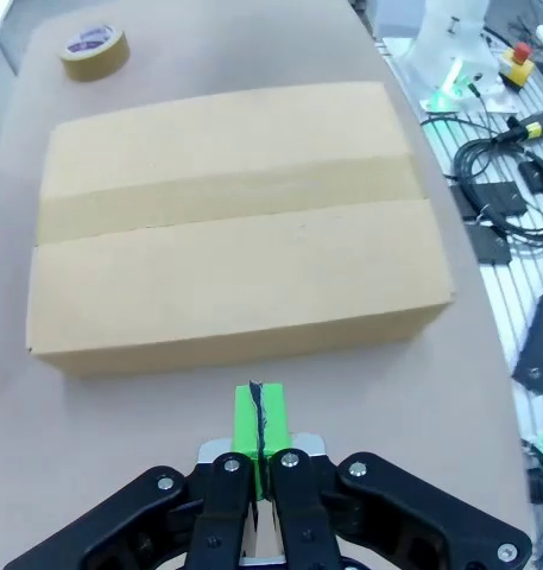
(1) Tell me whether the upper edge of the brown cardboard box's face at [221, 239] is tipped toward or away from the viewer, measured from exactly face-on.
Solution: away
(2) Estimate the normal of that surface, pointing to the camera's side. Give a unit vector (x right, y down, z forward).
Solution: (0.01, -0.36, -0.93)
